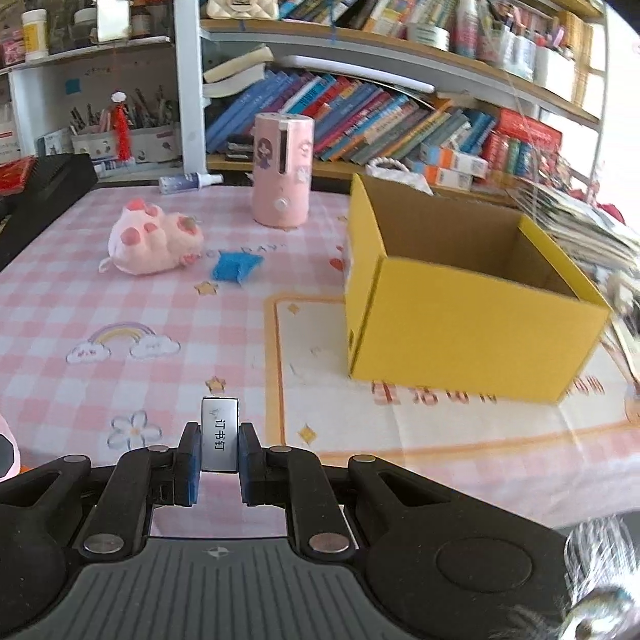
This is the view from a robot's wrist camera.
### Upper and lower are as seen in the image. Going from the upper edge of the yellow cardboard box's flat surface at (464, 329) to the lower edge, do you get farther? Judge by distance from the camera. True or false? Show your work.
Normal (right, down, forward): x=-0.03, y=0.61, z=-0.79
Result: True.

